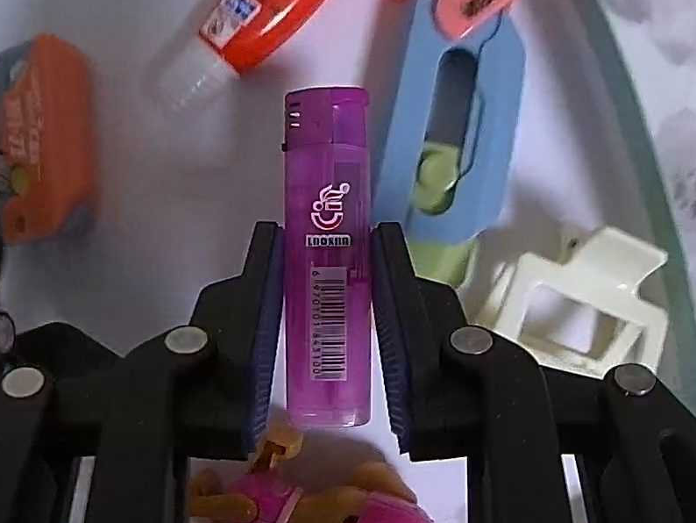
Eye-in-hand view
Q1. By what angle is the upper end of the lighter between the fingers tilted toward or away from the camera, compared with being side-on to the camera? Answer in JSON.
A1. {"direction": "toward", "degrees": 7}

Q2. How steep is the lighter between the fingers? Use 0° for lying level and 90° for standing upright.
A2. 4 degrees.

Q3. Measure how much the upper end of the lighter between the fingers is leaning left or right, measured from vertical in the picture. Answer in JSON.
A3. {"direction": "none", "degrees": 0}

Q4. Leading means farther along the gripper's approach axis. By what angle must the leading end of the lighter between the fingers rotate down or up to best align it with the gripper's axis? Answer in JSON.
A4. {"turn": "down", "degrees": 65}

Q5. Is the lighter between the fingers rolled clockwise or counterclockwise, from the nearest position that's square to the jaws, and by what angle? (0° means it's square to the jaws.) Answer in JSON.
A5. {"direction": "counterclockwise", "degrees": 1}

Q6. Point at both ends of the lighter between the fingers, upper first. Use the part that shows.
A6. 325,86 and 327,427

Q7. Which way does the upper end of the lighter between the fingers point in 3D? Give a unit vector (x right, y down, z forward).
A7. [-0.01, -0.99, -0.12]

